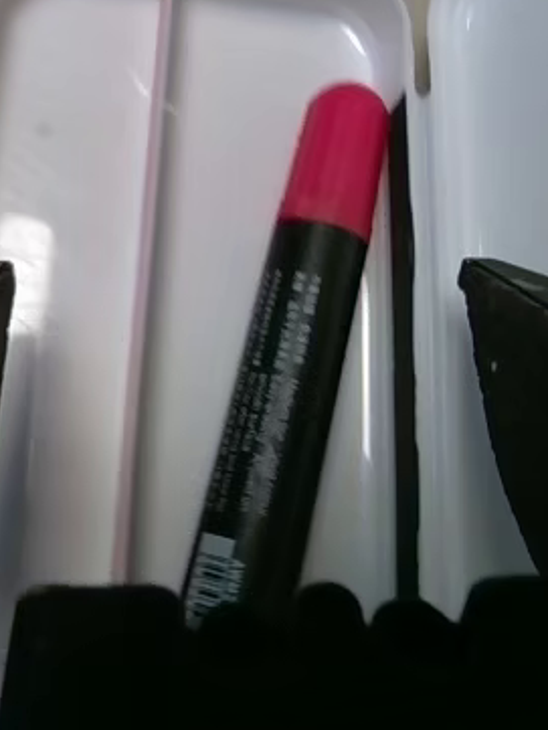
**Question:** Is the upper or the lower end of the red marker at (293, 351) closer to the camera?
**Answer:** the lower end

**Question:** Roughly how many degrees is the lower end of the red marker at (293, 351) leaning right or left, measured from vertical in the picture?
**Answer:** 13° left

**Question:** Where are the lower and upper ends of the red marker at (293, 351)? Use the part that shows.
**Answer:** (228, 635) and (353, 84)

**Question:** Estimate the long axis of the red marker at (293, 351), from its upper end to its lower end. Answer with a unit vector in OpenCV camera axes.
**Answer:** x=-0.23, y=0.94, z=-0.25

